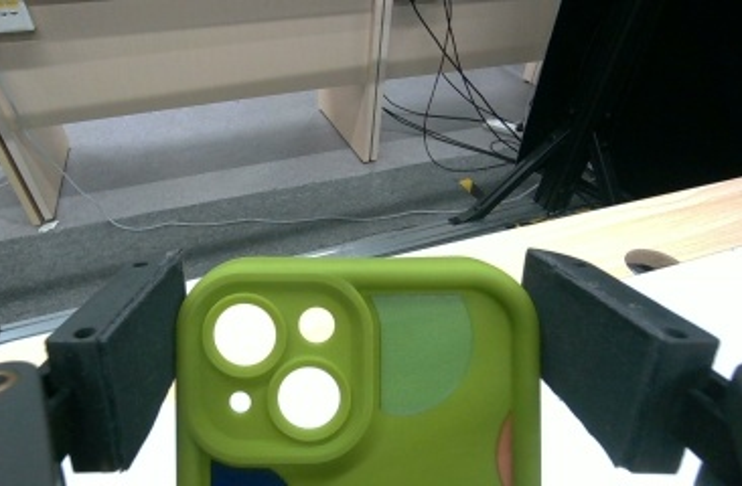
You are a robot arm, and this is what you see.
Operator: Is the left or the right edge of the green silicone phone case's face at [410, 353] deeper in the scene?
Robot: right
